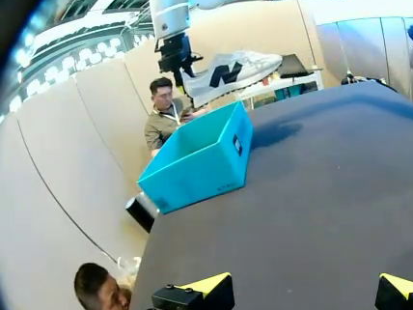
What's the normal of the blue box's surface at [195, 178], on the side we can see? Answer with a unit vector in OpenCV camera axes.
[-0.22, 0.52, -0.82]
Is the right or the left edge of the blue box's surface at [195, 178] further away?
the left edge
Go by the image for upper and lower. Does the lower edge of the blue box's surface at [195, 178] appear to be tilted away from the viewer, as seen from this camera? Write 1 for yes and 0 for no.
1
